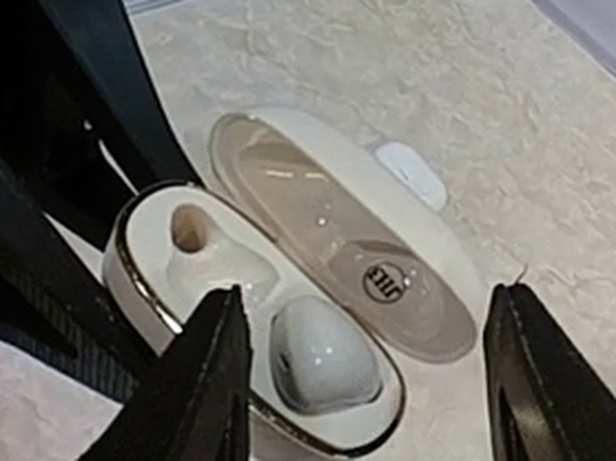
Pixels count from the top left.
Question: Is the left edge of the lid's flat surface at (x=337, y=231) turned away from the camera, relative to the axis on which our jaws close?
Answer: yes

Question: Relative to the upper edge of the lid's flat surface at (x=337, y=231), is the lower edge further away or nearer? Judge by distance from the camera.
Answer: further away

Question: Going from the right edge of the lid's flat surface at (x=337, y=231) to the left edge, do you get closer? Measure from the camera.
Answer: no

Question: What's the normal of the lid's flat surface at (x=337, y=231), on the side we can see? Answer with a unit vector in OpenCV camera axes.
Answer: x=-0.56, y=0.53, z=-0.64

